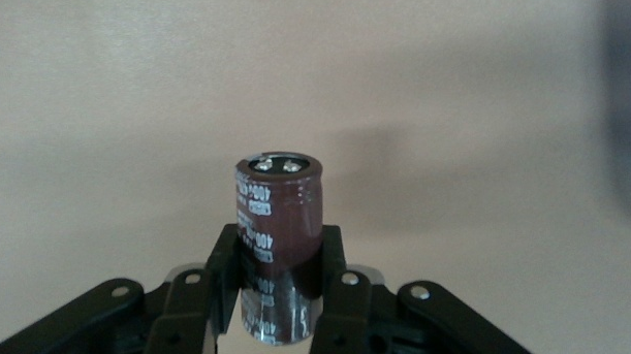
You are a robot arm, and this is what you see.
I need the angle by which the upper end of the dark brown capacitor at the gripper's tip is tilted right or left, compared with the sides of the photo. Left by 3 degrees
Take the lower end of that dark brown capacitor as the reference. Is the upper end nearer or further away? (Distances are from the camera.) Nearer
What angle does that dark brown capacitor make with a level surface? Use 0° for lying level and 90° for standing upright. 3 degrees
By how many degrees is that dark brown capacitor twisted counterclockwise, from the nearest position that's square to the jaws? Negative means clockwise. 1
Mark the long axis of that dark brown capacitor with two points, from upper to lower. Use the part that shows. (276, 151) and (285, 344)
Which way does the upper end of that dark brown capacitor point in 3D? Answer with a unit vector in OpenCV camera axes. (-0.03, -0.96, -0.29)
